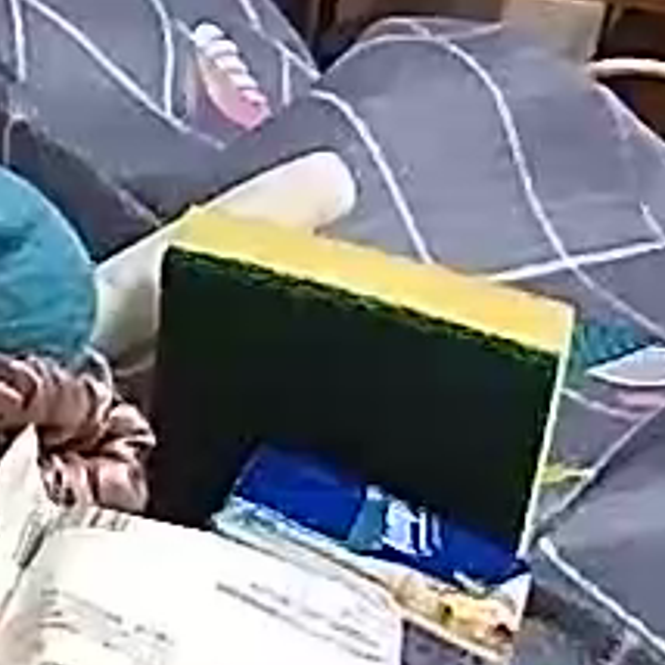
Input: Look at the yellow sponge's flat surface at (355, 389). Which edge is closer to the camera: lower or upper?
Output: Upper
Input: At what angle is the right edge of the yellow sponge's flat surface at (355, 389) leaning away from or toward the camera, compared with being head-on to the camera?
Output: Toward by 9 deg
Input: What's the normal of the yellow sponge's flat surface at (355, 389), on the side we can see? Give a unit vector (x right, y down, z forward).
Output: [-0.17, 0.23, -0.96]
